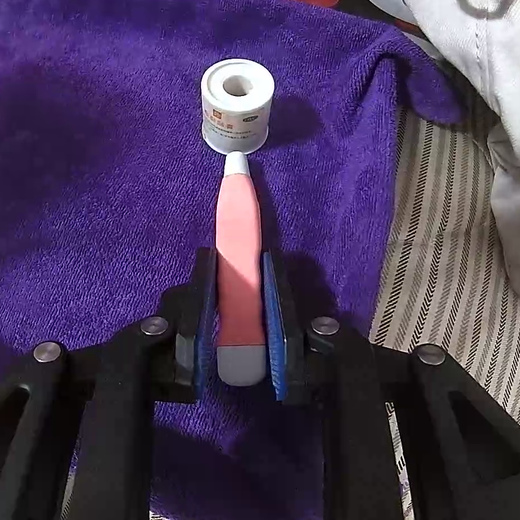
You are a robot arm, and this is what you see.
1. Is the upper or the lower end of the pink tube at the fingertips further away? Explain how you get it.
Ends: upper (235, 153); lower (243, 386)
Axis, lower to upper (right, down, forward): x=-0.06, y=-0.96, z=0.27
Result: Upper
